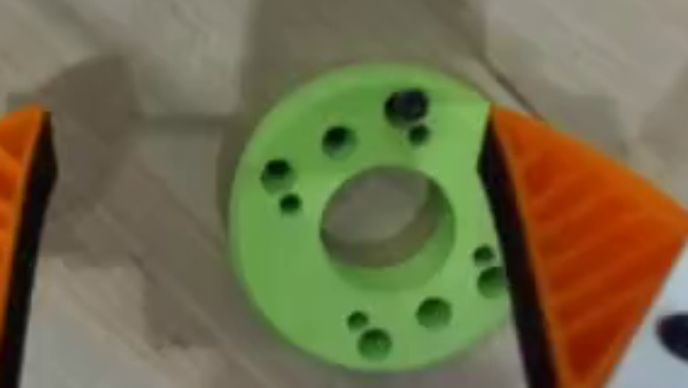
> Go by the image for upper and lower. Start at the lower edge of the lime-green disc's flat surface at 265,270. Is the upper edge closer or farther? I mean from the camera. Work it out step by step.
Normal (right, down, forward): (0.08, 0.28, -0.96)
Result: Closer
